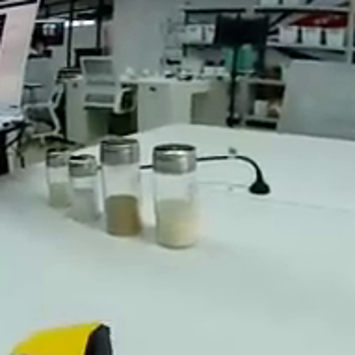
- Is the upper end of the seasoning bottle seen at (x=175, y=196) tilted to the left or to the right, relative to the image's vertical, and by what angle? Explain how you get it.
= Ends: upper (x=174, y=144); lower (x=179, y=247)
Result: 3 degrees left
